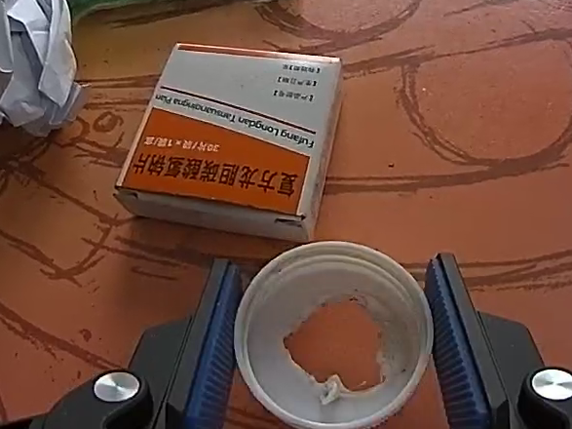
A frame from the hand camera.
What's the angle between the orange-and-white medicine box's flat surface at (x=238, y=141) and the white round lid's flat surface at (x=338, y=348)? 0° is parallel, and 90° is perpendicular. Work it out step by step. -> Normal (right, down, forward): (-0.10, -0.45, -0.89)
Other normal: (-0.11, -0.40, -0.91)
Result: 3°
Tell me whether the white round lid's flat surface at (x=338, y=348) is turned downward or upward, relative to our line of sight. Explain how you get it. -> Normal (right, down, forward): (-0.11, -0.40, -0.91)
Result: upward
